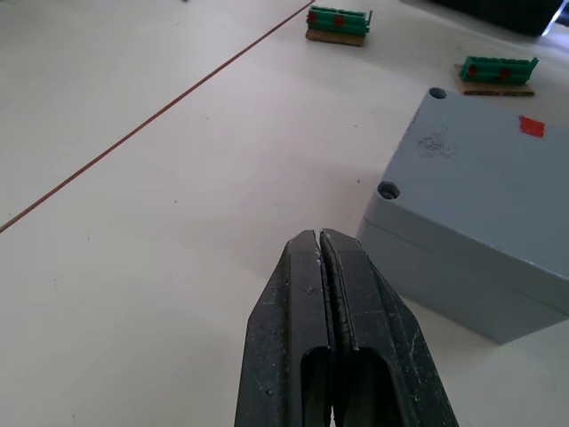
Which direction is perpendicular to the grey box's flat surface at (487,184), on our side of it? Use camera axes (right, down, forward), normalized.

(0.03, -0.57, -0.82)

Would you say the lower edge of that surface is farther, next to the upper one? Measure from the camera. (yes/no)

no

